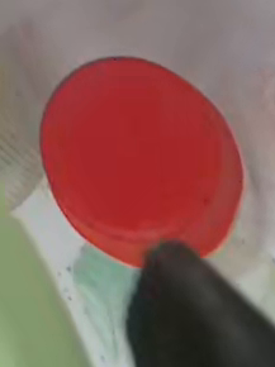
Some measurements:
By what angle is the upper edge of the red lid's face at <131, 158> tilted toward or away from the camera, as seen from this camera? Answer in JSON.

{"direction": "away", "degrees": 7}

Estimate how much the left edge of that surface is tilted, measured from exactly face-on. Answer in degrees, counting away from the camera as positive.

5

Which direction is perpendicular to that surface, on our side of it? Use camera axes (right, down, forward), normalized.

x=-0.08, y=-0.10, z=-0.99

